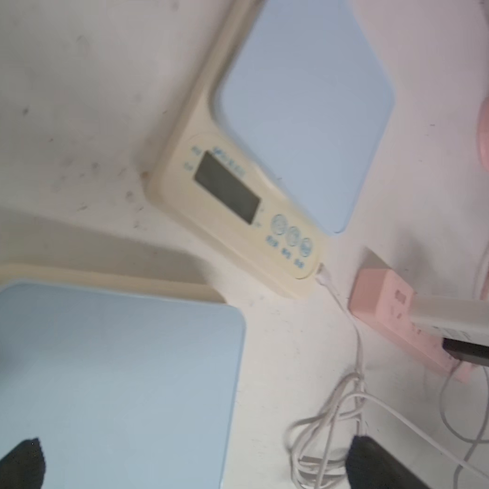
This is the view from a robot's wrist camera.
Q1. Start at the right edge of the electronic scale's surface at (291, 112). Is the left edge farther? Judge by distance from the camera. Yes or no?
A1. no

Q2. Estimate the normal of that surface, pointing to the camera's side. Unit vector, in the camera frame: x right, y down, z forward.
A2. (0.63, 0.01, -0.78)

